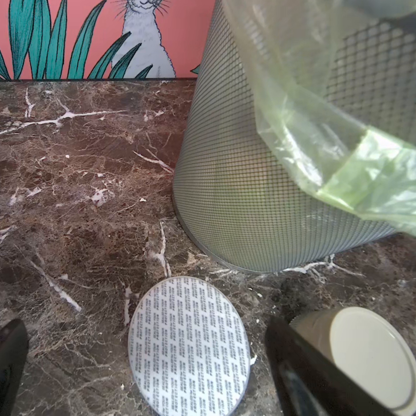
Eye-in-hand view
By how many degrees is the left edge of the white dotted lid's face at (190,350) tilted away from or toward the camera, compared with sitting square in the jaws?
toward by 4°
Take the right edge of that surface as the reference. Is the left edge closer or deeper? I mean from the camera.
closer
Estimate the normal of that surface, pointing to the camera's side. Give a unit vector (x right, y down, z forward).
[0.28, -0.48, -0.83]
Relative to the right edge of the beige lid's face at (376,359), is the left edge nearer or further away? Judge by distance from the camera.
nearer
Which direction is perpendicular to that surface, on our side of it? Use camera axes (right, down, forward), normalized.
[0.32, -0.45, -0.83]
